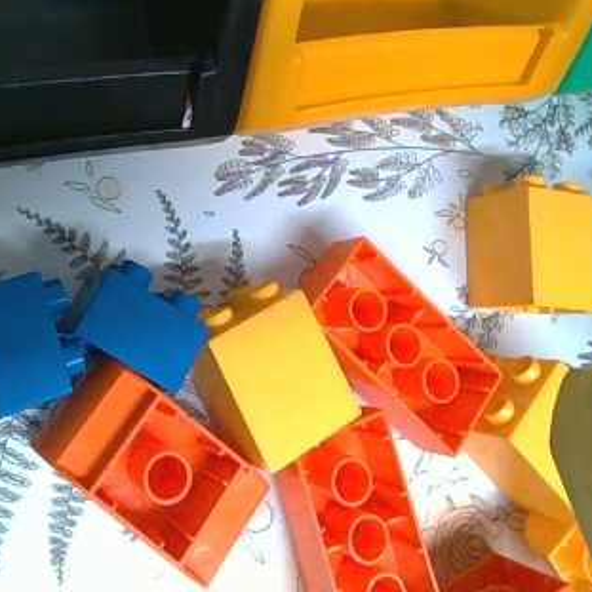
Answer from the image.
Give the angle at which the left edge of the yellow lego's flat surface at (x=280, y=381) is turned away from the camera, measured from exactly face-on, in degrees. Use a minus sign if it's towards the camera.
-24
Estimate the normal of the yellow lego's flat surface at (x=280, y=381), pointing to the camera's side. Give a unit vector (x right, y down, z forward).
(0.43, -0.04, -0.90)
